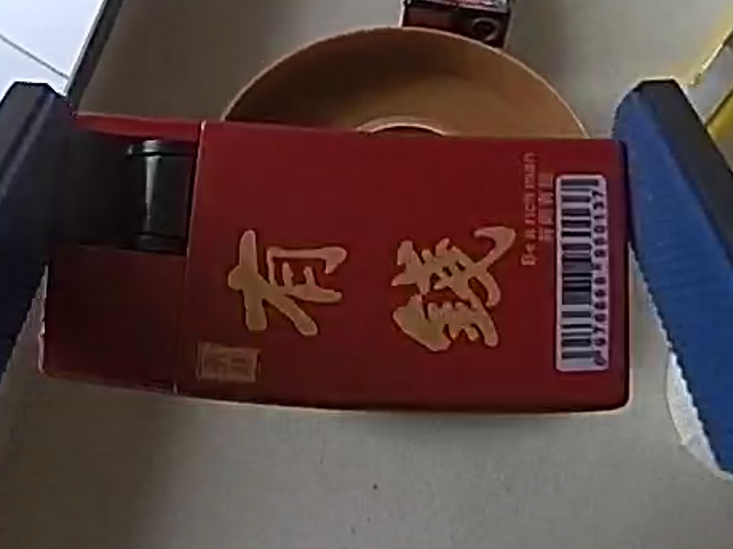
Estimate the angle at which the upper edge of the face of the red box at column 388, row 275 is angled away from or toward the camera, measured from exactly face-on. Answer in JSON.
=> {"direction": "away", "degrees": 8}
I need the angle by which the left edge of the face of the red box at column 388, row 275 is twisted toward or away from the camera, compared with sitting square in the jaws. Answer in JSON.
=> {"direction": "away", "degrees": 1}
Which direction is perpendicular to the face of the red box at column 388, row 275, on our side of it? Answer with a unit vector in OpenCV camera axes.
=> (0.02, -0.14, -0.99)
